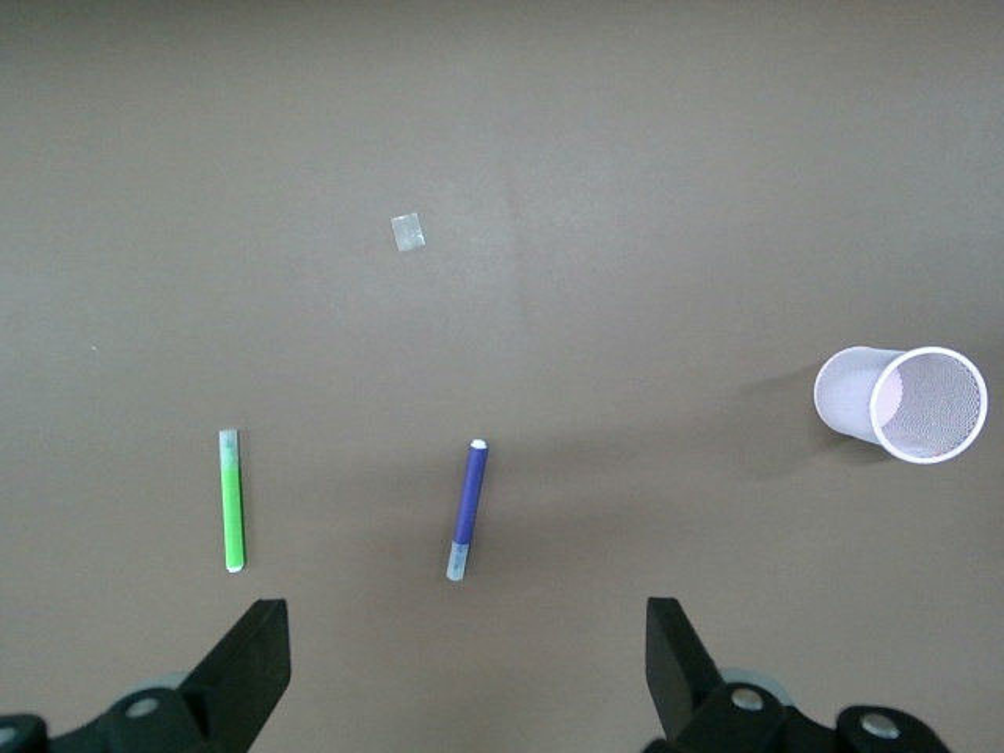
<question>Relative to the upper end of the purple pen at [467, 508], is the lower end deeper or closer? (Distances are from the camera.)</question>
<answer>Deeper</answer>
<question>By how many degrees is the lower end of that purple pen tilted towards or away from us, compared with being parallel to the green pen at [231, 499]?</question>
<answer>0°</answer>
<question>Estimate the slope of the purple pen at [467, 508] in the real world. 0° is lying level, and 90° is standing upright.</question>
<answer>1°</answer>
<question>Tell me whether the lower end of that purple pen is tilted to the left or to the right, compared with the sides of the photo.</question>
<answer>To the left</answer>
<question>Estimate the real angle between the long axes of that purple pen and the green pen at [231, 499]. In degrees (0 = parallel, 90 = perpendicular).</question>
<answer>10°</answer>
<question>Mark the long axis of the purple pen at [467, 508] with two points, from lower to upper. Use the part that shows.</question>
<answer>[454, 581] and [480, 439]</answer>
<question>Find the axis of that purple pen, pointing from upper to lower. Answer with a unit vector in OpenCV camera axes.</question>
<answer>x=-0.18, y=0.98, z=0.09</answer>
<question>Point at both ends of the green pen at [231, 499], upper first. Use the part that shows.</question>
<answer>[228, 429] and [235, 572]</answer>
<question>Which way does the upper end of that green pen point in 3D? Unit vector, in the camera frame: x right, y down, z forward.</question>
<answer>x=0.01, y=-0.99, z=-0.11</answer>
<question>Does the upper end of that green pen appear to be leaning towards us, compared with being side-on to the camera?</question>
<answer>Yes</answer>
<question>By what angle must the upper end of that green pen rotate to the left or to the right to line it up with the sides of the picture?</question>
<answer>Turn it to the right by 3°</answer>
